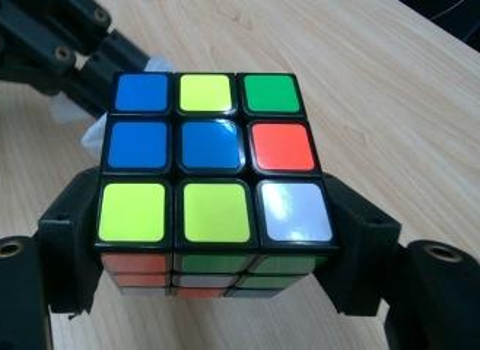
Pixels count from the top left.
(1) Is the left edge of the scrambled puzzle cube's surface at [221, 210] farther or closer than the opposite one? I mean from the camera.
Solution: Closer
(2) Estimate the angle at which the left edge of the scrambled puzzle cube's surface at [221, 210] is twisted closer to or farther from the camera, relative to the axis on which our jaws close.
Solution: 1 degree farther from the camera
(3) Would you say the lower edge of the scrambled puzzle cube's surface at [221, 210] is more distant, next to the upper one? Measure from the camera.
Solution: No
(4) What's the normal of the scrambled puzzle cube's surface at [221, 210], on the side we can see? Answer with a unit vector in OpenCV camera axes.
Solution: x=0.18, y=-0.52, z=-0.84
